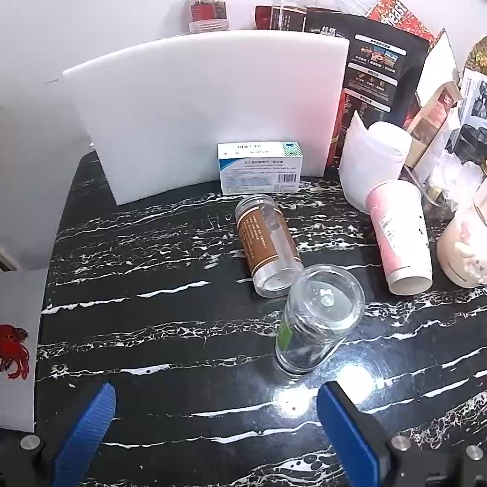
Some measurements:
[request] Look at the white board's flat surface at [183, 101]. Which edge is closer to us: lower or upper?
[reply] the upper edge
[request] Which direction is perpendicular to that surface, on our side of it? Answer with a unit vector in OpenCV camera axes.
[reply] (0.13, 0.80, -0.58)
